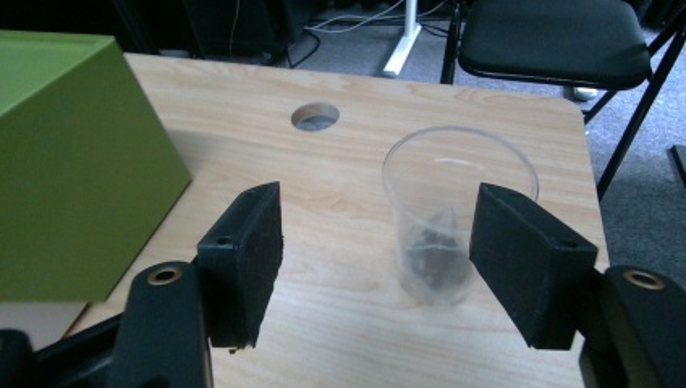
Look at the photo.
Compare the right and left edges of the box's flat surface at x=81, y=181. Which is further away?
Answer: the right edge
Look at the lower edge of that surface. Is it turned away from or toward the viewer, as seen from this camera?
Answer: away from the viewer
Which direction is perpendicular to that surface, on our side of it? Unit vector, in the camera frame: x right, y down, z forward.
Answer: [0.96, 0.14, -0.22]
